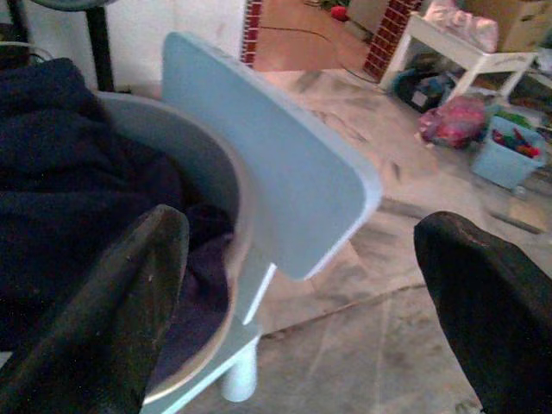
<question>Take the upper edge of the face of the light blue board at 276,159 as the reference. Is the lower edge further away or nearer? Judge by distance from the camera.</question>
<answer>further away</answer>
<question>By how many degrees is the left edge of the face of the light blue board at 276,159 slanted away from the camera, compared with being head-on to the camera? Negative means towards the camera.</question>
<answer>44</answer>
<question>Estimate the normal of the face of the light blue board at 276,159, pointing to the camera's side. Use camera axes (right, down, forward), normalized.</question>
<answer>(-0.68, 0.28, -0.68)</answer>
